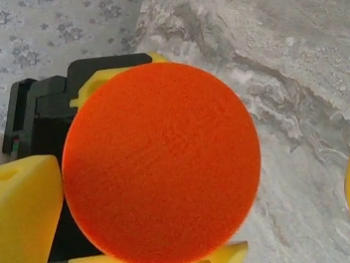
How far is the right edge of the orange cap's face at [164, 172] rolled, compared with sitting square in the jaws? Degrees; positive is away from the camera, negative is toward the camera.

3

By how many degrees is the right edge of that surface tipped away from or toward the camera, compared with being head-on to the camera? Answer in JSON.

{"direction": "toward", "degrees": 3}

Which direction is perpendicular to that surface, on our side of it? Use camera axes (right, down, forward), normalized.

[-0.02, -0.11, -0.99]

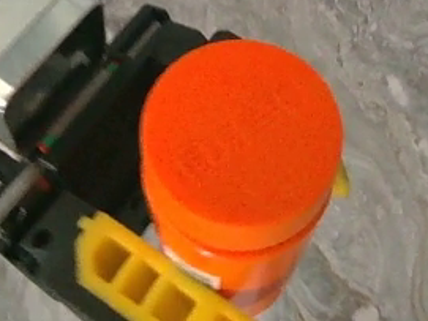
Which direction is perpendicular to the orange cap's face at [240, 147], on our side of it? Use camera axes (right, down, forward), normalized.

[0.02, -0.32, -0.95]

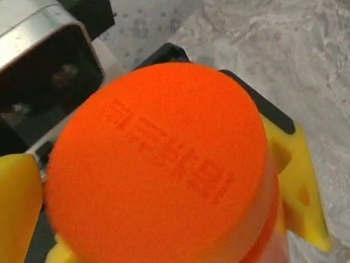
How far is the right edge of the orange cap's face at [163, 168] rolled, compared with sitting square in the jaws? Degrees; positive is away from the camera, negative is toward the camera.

-2

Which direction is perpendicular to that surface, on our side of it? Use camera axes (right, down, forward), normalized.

[-0.14, -0.40, -0.90]

